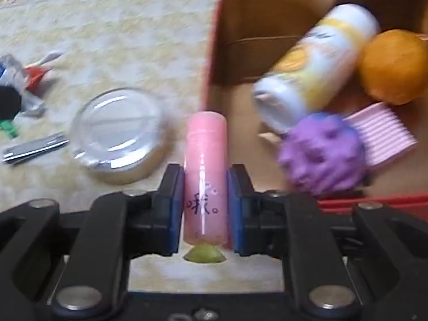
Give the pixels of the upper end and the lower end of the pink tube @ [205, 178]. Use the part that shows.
[204, 112] and [206, 245]
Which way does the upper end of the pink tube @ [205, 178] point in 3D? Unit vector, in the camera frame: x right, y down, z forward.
x=-0.03, y=-0.83, z=0.55
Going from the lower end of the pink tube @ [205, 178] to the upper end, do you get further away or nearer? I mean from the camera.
further away
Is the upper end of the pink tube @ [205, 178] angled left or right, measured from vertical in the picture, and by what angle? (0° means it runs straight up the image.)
left by 1 deg
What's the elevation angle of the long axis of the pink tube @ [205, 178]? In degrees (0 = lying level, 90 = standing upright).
2 deg
